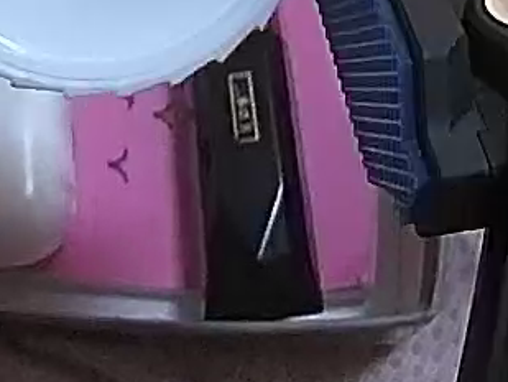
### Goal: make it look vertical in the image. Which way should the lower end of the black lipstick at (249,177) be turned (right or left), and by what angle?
Turn it left by 6°.

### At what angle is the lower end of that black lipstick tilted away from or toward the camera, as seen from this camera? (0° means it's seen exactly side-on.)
Toward the camera by 12°.

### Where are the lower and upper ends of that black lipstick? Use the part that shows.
(263,323) and (233,30)

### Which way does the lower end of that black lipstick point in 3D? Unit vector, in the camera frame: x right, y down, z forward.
x=0.11, y=0.97, z=-0.19

